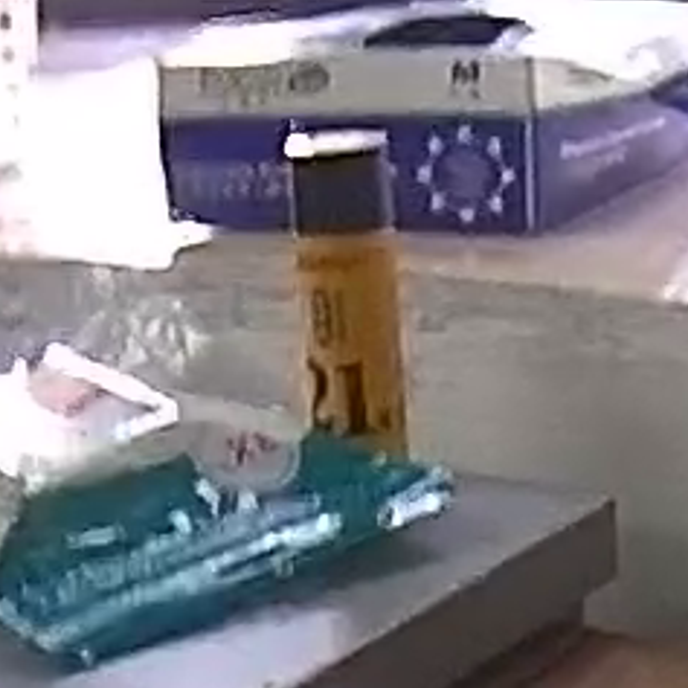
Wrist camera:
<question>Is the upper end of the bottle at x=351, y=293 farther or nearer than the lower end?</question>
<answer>nearer</answer>
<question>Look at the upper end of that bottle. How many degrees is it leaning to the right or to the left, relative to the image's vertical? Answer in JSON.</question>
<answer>{"direction": "left", "degrees": 5}</answer>
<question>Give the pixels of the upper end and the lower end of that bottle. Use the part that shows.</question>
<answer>x=337, y=130 and x=365, y=457</answer>
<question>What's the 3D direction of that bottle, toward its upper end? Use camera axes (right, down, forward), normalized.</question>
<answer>(-0.09, -0.97, -0.22)</answer>
